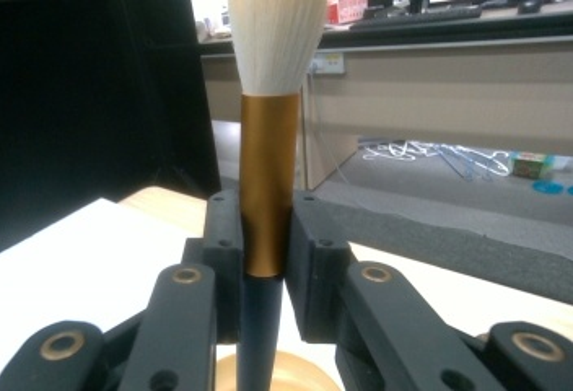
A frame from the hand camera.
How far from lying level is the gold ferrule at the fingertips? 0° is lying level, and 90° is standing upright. 75°.
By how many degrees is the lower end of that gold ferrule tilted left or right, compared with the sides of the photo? 2° left.
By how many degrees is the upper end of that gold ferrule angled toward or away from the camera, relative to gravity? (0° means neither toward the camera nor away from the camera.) 13° away.
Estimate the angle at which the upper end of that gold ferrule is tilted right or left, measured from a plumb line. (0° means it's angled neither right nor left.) 8° right.
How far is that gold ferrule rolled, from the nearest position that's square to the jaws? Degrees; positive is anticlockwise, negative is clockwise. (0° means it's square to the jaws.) 0
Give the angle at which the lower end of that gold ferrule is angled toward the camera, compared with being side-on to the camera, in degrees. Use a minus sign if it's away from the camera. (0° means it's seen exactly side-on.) -15
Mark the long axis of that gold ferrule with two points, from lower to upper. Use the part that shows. (x=262, y=276) and (x=270, y=95)
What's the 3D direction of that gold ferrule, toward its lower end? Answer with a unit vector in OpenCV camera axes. [-0.06, 0.96, 0.27]
